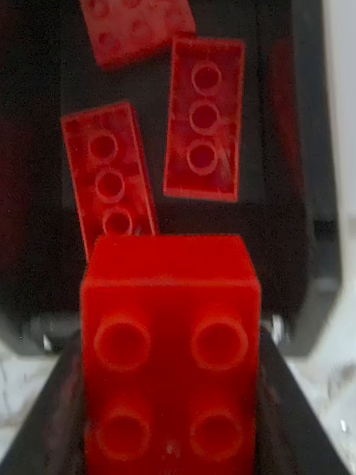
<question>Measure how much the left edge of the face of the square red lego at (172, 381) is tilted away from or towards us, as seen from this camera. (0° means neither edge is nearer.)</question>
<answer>1° away</answer>
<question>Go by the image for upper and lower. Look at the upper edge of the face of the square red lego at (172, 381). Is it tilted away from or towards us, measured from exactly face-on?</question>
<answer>Towards</answer>
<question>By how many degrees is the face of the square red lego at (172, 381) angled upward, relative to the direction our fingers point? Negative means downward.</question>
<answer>22</answer>
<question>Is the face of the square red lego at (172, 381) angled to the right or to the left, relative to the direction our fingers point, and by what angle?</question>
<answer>2° left</answer>
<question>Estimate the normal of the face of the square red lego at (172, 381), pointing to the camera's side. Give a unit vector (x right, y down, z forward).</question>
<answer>x=0.00, y=0.34, z=-0.94</answer>
